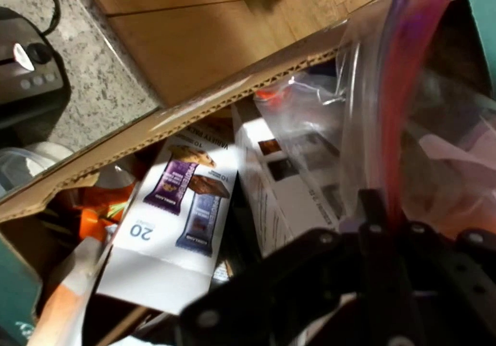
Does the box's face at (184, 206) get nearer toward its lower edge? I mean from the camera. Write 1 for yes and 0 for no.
1

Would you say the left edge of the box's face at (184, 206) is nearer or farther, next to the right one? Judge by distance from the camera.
nearer

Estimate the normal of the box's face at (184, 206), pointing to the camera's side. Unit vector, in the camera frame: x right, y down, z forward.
(0.43, -0.61, -0.67)

